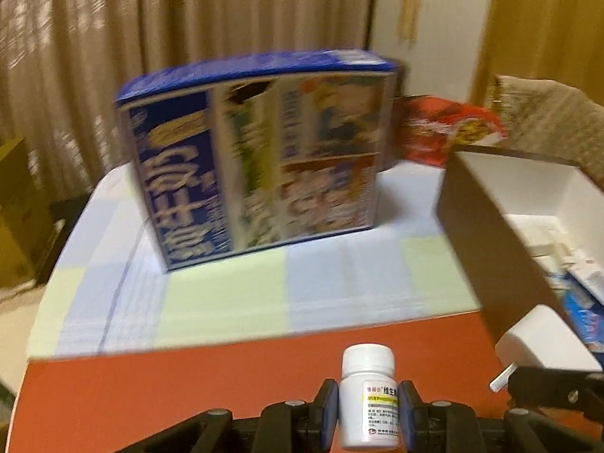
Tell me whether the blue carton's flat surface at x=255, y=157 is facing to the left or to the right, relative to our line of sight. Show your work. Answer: Normal (right, down, forward): x=0.26, y=0.59, z=-0.77
Result: Right
